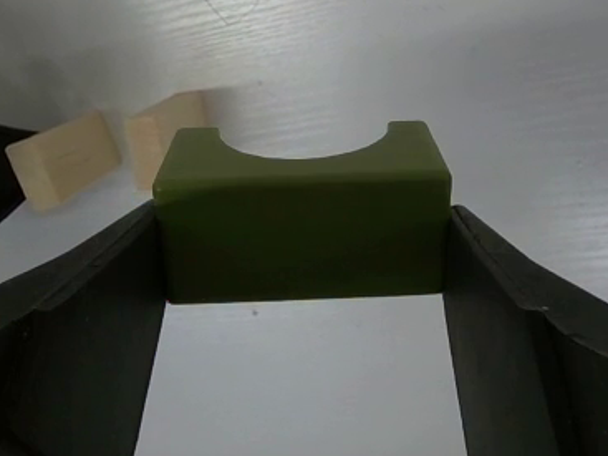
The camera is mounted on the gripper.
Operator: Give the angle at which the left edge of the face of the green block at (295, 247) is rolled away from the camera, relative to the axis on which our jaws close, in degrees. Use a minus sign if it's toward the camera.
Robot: -2
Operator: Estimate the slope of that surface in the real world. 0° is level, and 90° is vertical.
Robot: 12 degrees
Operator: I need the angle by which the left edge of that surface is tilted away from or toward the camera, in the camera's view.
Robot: Away by 1 degree
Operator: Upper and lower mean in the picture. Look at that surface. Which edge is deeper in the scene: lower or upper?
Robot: Lower
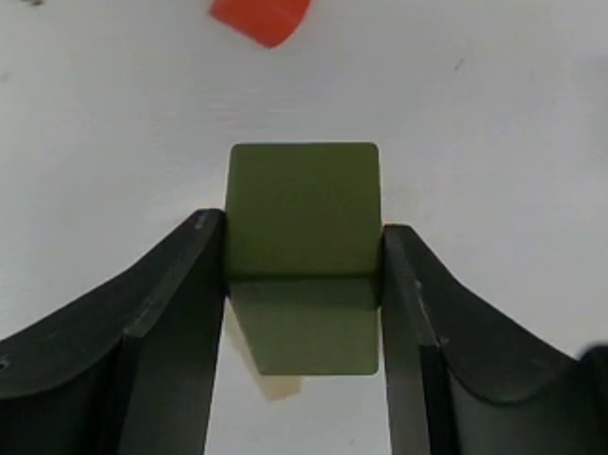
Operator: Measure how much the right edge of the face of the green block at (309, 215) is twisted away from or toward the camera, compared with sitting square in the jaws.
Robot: Toward by 2 degrees
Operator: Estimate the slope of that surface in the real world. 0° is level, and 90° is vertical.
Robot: 57 degrees
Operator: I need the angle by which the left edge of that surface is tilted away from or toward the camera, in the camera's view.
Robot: Away by 4 degrees
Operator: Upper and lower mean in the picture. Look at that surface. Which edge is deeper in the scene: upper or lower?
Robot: Upper
